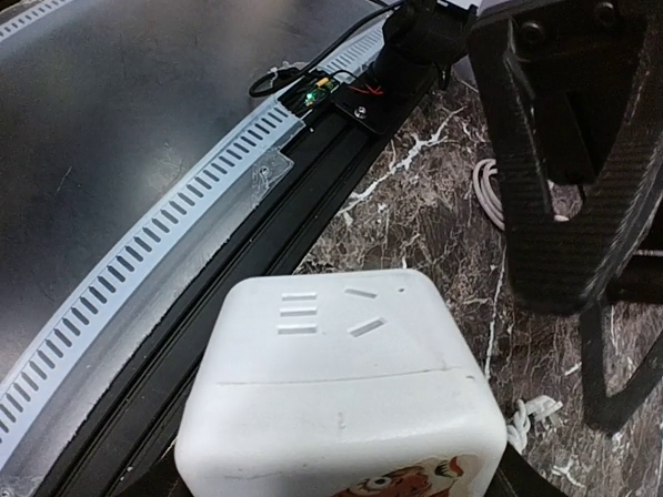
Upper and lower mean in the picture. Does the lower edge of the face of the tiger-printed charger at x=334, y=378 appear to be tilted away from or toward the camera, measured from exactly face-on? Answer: Toward.
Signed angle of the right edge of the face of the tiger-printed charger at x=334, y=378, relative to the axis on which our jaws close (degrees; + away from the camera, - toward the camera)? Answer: 0
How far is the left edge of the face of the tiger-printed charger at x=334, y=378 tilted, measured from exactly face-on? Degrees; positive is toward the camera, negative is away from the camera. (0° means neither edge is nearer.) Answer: -2
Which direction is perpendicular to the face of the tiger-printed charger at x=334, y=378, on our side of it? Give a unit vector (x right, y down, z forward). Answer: x=-0.03, y=-0.90, z=-0.43
